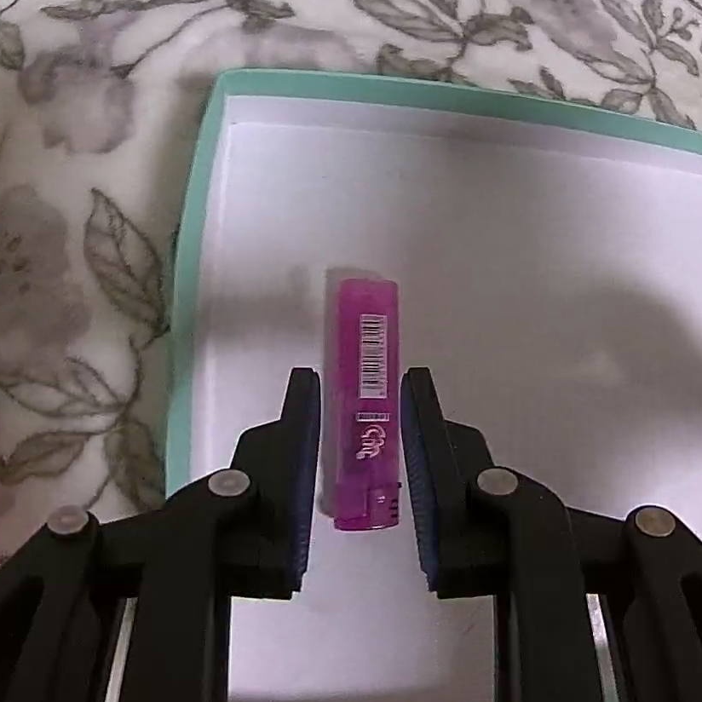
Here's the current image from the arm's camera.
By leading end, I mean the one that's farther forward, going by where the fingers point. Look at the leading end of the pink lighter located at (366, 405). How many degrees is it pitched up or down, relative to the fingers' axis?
56 degrees up
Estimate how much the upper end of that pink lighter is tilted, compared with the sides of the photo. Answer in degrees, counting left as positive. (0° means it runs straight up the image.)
0
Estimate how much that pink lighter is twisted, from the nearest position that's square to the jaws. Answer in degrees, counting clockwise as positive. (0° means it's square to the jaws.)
0
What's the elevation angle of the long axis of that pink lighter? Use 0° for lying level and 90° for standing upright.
0 degrees
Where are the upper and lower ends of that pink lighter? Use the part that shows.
(365, 278) and (367, 530)
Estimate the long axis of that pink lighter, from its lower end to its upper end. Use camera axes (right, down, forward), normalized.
x=0.00, y=-0.99, z=0.13
